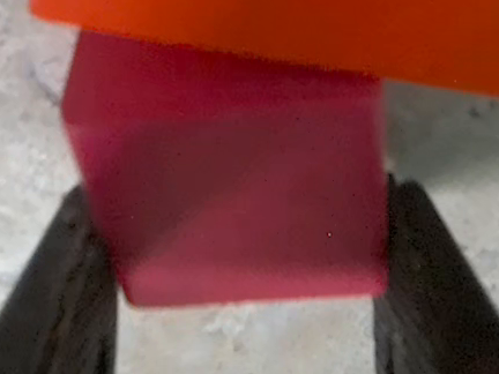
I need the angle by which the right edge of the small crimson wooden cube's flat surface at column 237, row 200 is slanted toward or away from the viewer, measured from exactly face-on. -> 4° away
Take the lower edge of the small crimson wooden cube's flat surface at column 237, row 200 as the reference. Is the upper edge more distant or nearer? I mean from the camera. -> Nearer
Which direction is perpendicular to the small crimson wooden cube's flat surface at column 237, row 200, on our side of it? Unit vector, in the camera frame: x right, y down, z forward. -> (0.05, 0.79, -0.61)
